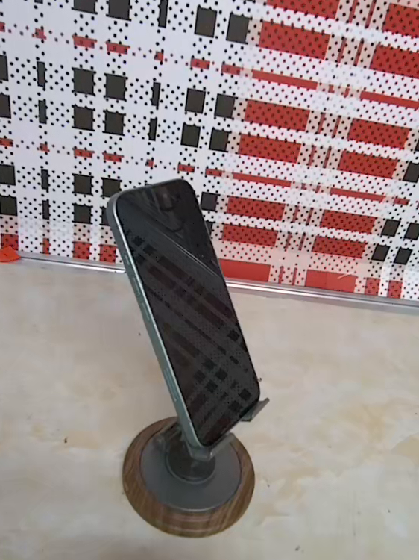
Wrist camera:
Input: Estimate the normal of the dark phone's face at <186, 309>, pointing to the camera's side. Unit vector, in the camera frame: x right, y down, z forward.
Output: (0.74, -0.20, -0.64)
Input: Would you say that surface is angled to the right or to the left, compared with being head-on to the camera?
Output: Right
